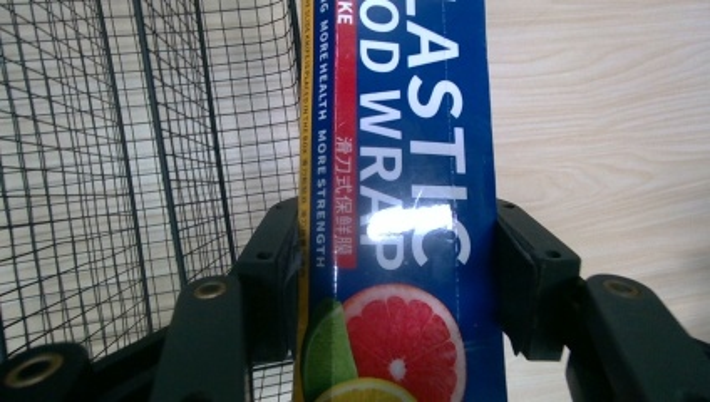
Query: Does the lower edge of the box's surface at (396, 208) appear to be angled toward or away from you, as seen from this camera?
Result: Toward.
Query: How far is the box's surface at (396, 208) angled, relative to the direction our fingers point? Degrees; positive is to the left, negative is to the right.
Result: -14
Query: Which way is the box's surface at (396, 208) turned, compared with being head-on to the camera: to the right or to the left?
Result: Right.
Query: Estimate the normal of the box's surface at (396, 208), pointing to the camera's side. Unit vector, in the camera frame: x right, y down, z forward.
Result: (0.22, -0.16, -0.96)
